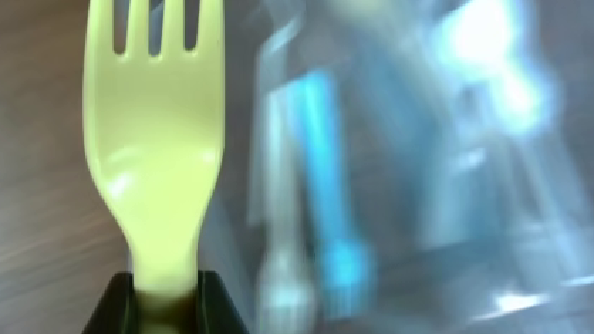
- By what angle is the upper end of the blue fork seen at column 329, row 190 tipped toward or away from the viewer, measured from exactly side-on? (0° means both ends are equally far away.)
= 6 deg toward the viewer
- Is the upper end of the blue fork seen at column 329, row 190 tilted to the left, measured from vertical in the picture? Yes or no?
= yes
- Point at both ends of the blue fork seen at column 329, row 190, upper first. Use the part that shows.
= column 305, row 73 and column 354, row 318
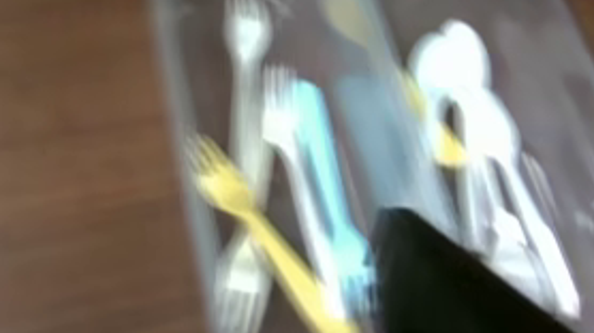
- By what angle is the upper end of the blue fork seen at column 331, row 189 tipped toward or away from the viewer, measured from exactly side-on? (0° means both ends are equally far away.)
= 10 deg away from the viewer
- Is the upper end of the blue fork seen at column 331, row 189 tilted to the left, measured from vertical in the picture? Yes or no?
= yes
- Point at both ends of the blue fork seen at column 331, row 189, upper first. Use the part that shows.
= column 301, row 79 and column 364, row 310
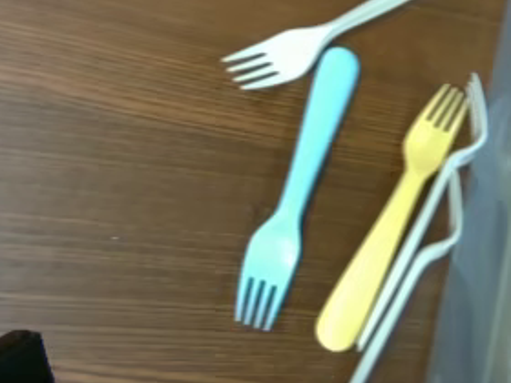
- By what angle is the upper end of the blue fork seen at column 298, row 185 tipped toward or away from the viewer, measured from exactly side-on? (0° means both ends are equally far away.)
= 15 deg away from the viewer
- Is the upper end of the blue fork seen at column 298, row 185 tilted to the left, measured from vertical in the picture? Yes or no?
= no
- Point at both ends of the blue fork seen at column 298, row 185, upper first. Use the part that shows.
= column 347, row 50 and column 247, row 324
